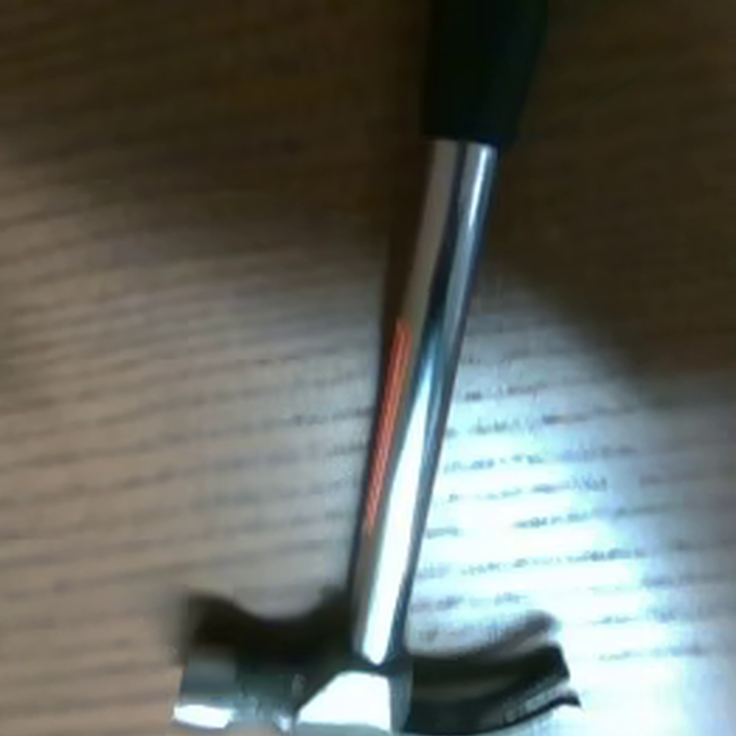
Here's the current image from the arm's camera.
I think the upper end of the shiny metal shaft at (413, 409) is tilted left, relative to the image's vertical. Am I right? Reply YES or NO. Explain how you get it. Ends: upper (467, 141); lower (363, 662)
Result: NO
